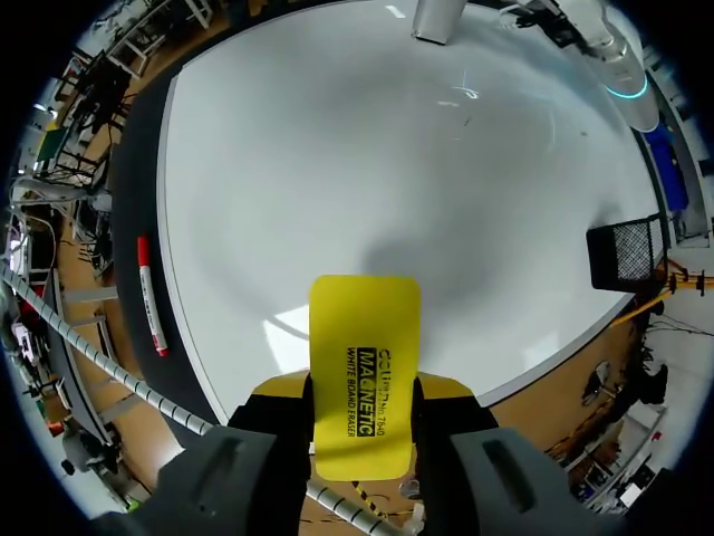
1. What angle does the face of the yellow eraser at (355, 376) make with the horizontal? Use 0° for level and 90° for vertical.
10 degrees.
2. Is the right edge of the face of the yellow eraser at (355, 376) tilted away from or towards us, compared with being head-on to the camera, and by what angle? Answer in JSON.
{"direction": "away", "degrees": 1}
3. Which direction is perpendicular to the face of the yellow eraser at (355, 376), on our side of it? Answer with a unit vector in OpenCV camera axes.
(0.02, -0.16, -0.99)
